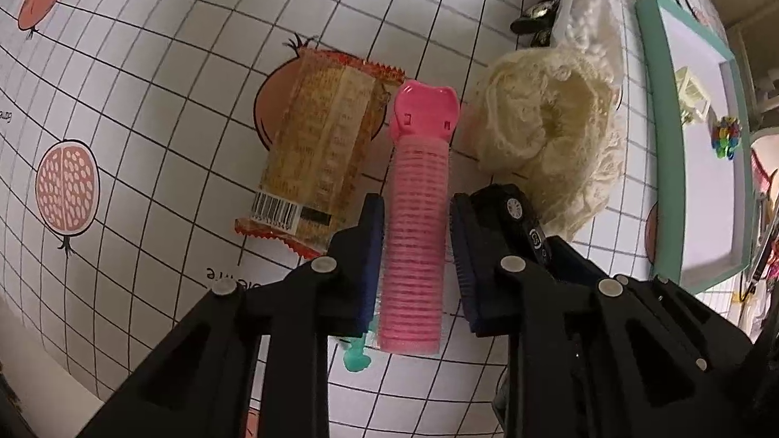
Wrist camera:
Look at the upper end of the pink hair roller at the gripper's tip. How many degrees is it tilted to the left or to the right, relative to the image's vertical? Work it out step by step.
Ends: upper (x=426, y=81); lower (x=407, y=355)
Result: To the right by 4°.

